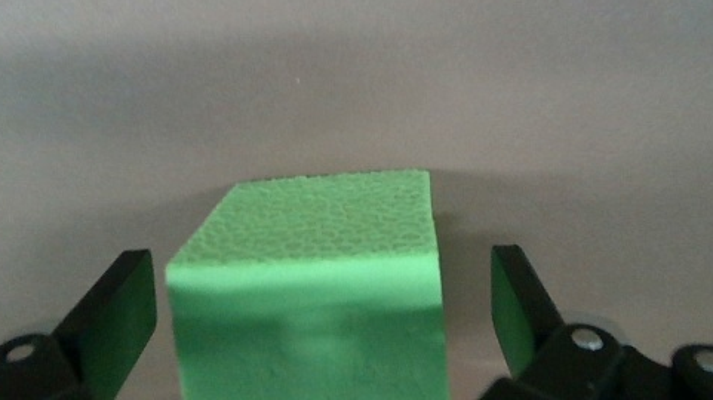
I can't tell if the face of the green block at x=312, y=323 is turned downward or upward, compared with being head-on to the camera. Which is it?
downward

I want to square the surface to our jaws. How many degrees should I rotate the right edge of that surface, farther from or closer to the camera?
turn it 3° farther from the camera

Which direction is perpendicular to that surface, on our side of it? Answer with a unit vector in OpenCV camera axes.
(-0.05, 0.35, -0.94)

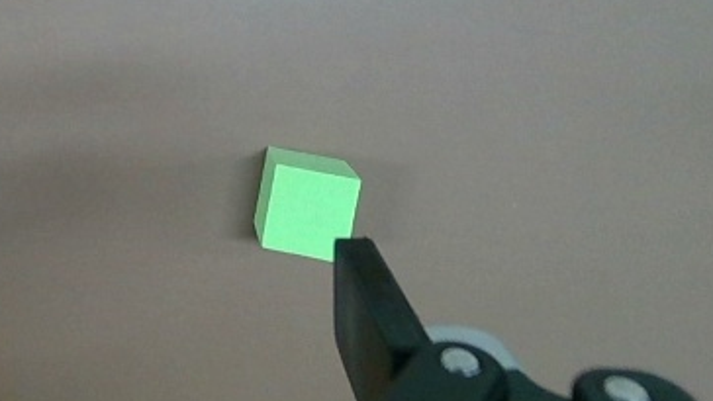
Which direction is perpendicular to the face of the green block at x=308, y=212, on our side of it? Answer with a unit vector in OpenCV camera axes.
(0.15, 0.24, -0.96)

